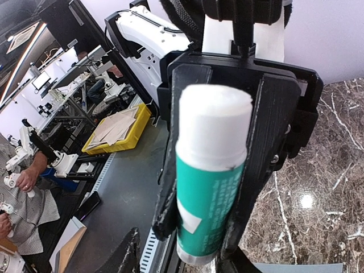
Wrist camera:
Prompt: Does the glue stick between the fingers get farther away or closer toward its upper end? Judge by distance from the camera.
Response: closer

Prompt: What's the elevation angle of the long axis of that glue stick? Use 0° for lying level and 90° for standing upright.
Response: 59°

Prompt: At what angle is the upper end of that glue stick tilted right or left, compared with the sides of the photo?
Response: right by 7°

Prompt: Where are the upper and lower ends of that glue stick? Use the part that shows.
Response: [216, 85] and [195, 265]

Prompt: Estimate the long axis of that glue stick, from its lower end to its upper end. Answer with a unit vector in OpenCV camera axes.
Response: [0.01, -0.88, -0.47]

